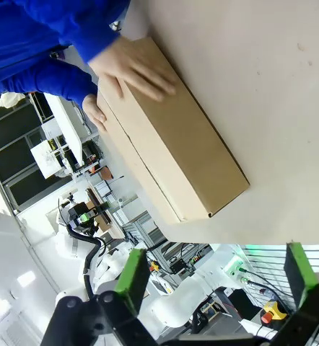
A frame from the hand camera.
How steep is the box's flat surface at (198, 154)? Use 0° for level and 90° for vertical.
89°
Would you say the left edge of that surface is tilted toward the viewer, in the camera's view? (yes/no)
yes
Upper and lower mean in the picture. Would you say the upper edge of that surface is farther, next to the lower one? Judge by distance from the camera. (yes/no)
yes
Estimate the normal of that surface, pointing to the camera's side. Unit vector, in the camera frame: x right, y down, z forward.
[0.30, -0.22, -0.93]
